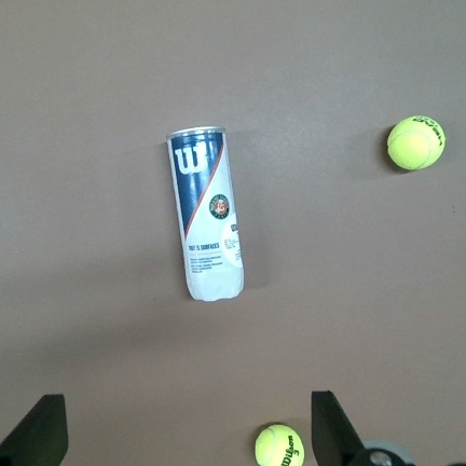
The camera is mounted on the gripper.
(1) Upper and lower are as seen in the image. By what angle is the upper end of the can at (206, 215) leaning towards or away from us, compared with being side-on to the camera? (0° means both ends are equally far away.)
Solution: 3° towards us.
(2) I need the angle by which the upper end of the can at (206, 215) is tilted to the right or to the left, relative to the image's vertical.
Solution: 9° to the left.
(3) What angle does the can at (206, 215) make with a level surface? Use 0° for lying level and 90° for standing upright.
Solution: 1°.
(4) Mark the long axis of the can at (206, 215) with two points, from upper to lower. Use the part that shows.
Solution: (193, 127) and (219, 299)
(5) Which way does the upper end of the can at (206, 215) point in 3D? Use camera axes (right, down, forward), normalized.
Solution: x=-0.15, y=-0.98, z=-0.10
